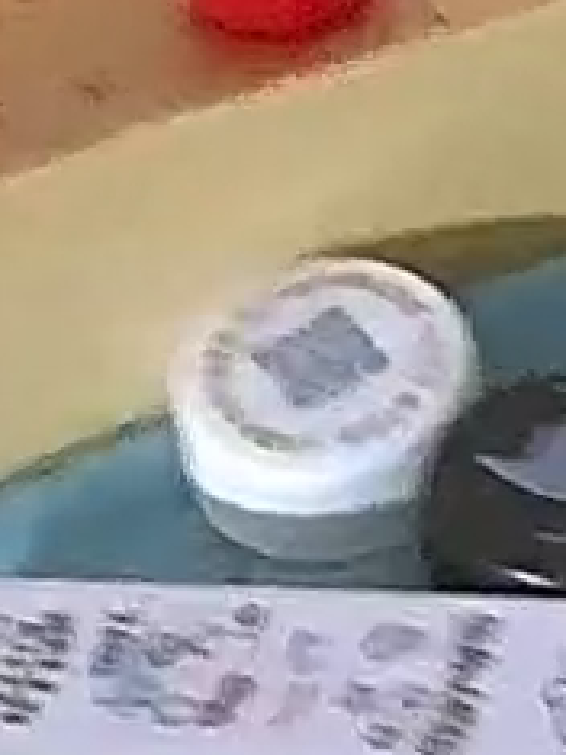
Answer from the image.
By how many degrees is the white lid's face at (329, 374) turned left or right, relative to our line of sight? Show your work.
Normal (right, down, forward): [-0.16, -0.65, -0.74]
Result: 11 degrees left
